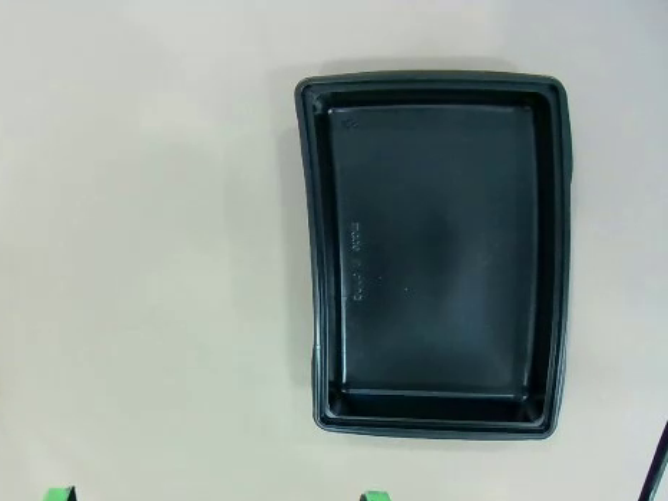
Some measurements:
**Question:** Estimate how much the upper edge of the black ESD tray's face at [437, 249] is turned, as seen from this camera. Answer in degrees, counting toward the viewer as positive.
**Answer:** 8

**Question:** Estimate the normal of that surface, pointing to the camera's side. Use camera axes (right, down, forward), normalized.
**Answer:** [-0.12, 0.14, -0.98]

